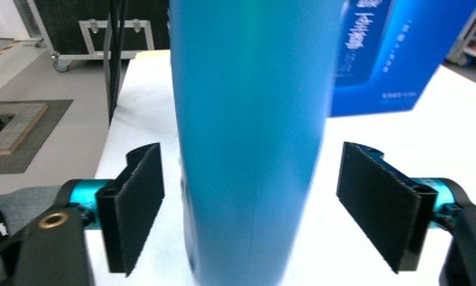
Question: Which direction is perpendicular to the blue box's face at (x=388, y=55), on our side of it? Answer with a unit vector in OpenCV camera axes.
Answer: [0.17, 0.69, -0.71]

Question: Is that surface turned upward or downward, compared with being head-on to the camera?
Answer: down

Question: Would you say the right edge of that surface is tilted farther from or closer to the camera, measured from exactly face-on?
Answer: farther

